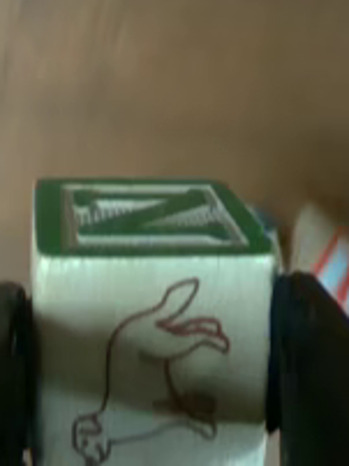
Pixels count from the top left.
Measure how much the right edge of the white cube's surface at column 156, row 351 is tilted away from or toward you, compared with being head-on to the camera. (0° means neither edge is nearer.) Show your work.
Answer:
Normal (right, down, forward): x=0.11, y=0.41, z=-0.91
Result: 6° away
